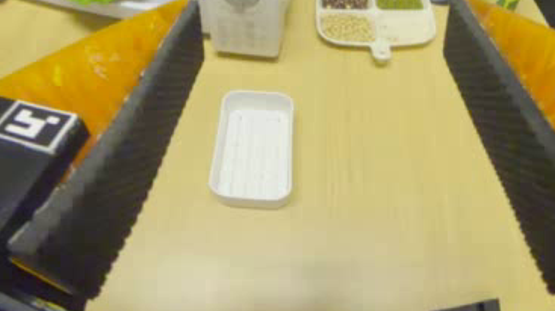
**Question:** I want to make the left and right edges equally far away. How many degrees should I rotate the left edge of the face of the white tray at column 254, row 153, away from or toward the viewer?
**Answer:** turn it toward the viewer by 3°

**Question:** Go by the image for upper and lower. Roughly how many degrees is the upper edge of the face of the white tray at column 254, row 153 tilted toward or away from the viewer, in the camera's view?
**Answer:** away by 29°

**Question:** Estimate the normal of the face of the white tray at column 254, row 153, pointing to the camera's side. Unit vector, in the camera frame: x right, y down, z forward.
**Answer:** [-0.02, -0.48, -0.88]

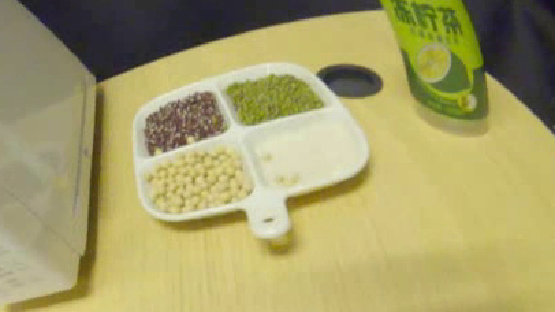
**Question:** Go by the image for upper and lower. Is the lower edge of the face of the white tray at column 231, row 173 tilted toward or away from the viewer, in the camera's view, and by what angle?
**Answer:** toward by 34°

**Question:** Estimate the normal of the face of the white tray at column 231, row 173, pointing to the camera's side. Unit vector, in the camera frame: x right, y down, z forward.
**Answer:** [-0.14, -0.58, -0.80]

